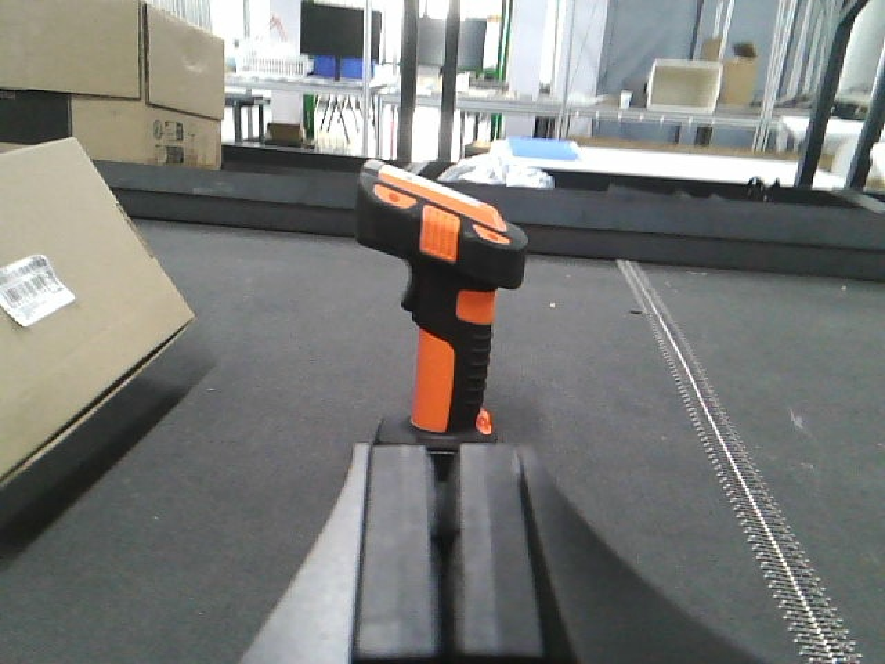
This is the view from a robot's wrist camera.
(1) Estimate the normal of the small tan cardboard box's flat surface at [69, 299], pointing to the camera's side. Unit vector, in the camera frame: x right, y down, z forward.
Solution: [0.89, -0.36, -0.29]
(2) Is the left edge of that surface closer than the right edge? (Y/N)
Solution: Y
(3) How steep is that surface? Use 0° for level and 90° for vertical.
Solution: 61 degrees
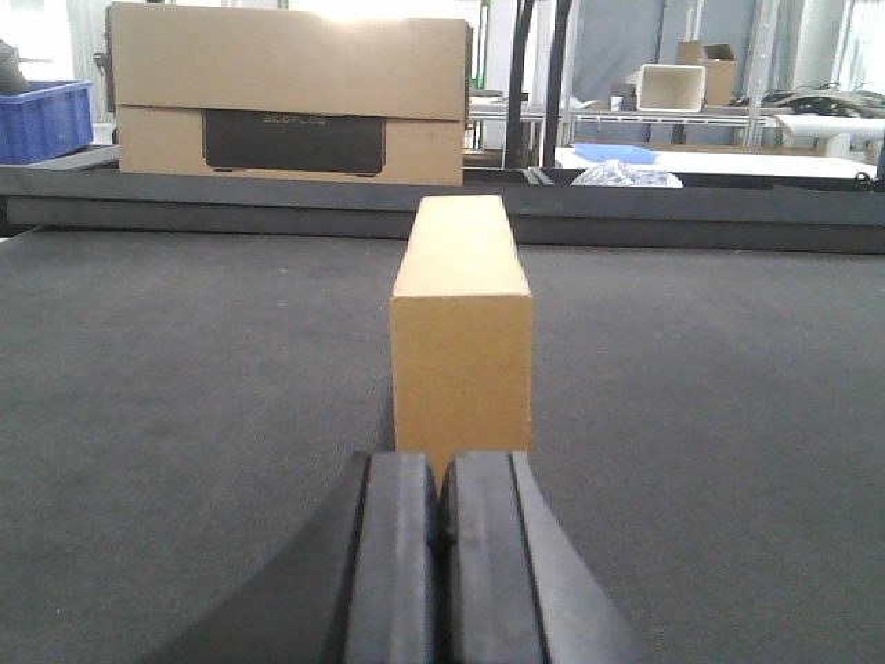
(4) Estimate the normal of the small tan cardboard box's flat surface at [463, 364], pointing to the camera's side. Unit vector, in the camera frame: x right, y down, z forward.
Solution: [-0.01, 0.41, -0.91]
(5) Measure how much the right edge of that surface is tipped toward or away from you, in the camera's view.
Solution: away by 1 degree
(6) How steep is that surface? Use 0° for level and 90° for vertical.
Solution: 88 degrees
